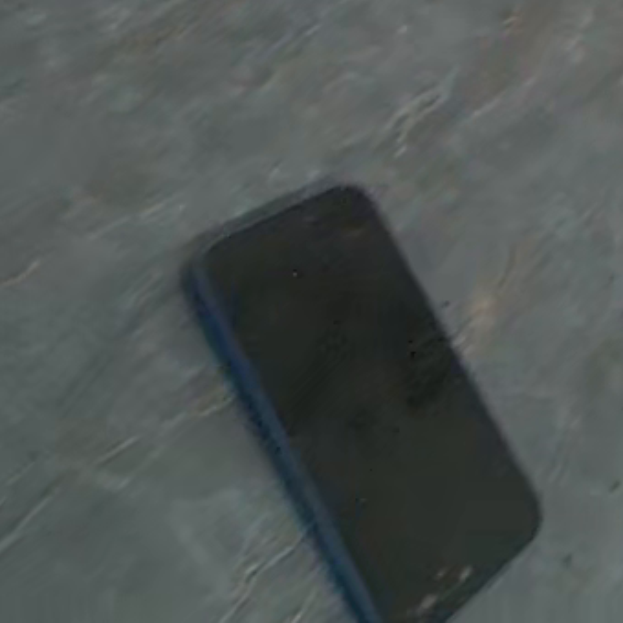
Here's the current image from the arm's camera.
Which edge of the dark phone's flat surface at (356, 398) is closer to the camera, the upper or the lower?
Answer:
lower
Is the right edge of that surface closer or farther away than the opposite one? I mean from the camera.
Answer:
farther away
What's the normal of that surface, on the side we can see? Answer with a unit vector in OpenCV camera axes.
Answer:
x=0.45, y=-0.48, z=-0.75
